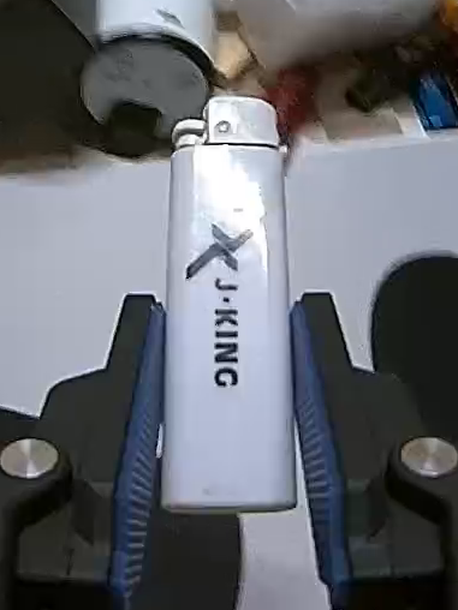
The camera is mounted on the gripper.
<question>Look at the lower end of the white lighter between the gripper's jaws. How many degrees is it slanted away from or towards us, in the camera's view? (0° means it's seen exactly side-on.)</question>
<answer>25 degrees towards</answer>
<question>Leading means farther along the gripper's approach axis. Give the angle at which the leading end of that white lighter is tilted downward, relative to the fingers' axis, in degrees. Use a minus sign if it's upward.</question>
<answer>-38</answer>
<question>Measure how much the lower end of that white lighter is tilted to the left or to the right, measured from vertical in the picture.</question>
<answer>0 degrees</answer>
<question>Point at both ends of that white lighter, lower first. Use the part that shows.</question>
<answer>column 226, row 512 and column 226, row 96</answer>
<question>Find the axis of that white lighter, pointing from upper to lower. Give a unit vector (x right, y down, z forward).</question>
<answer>(0.00, 0.92, -0.39)</answer>
